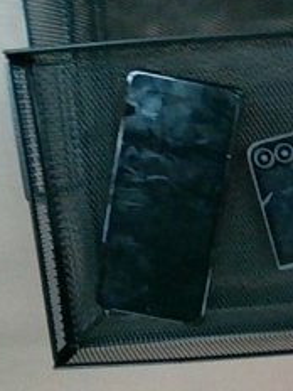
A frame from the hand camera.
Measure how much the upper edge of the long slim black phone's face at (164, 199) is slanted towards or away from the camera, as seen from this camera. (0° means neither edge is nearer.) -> 8 degrees towards
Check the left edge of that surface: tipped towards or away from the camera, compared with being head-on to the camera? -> away
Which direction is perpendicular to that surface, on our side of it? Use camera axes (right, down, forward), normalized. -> (-0.28, 0.12, -0.95)
